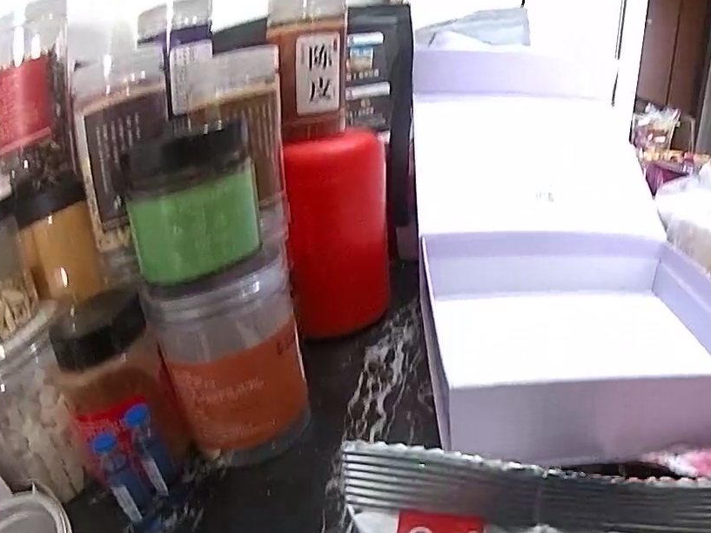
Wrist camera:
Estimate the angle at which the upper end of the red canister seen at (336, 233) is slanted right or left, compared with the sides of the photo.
1° left.
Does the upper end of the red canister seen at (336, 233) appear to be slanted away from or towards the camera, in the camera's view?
Towards.
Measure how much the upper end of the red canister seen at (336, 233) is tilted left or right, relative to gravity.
3° right.
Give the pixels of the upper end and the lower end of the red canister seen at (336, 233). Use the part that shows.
(337, 131) and (340, 336)
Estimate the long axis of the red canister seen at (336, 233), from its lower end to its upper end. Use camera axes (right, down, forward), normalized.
(-0.04, -0.95, -0.31)
